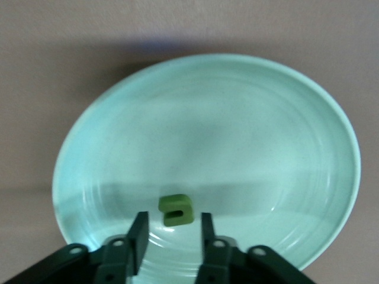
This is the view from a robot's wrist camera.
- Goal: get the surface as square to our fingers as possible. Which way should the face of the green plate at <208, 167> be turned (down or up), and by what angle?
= Turn it up by 18 deg
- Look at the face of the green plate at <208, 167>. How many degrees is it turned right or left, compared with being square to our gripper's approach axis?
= Right by 3 deg
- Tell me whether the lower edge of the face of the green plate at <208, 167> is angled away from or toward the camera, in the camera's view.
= Away from the camera
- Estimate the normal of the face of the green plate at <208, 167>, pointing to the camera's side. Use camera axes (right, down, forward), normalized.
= x=0.06, y=0.41, z=-0.91
